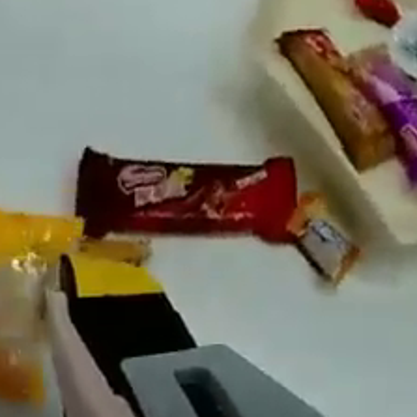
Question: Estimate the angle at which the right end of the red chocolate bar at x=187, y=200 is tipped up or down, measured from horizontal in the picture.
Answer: down by 1 degree

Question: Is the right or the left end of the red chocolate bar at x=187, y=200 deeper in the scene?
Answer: right

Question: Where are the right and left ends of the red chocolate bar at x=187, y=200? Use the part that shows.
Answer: x=296, y=199 and x=76, y=194

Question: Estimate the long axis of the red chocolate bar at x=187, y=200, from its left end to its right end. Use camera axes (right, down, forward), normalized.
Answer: (0.96, 0.04, 0.28)

